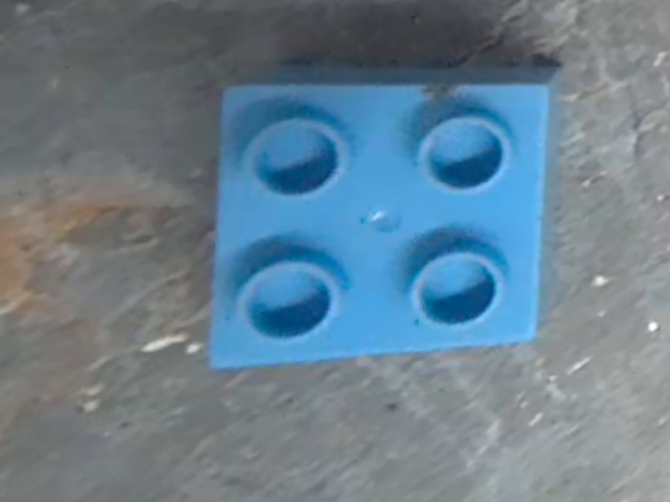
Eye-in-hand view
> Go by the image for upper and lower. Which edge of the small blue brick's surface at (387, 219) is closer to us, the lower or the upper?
upper
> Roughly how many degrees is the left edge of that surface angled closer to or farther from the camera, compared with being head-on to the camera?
farther by 9°
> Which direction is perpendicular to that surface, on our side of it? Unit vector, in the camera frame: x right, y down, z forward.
(-0.18, 0.20, -0.96)
